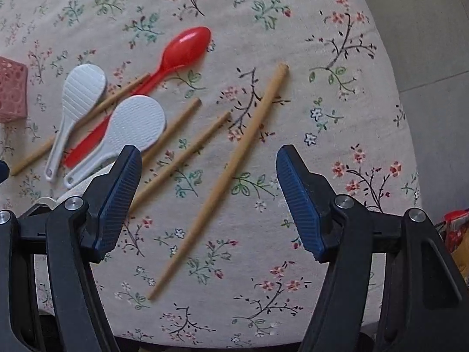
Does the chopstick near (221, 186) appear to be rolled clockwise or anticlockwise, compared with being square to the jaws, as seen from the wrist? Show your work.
Ends: upper (284, 63); lower (150, 300)
Axis, lower to upper (right, down, forward): (0.46, -0.85, -0.26)
Fingers: (-0.08, -0.57, 0.82)
Result: Clockwise

